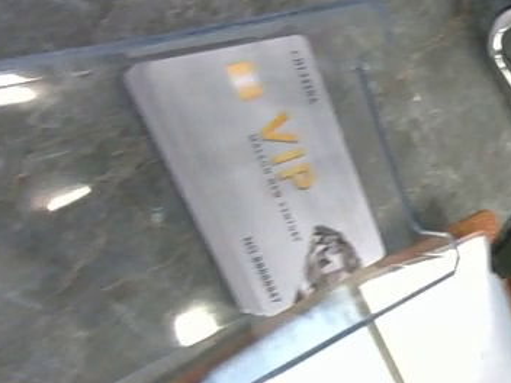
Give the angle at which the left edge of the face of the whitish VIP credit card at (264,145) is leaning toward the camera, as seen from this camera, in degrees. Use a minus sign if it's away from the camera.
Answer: 23
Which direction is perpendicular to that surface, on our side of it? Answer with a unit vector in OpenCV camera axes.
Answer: x=0.37, y=-0.11, z=-0.92
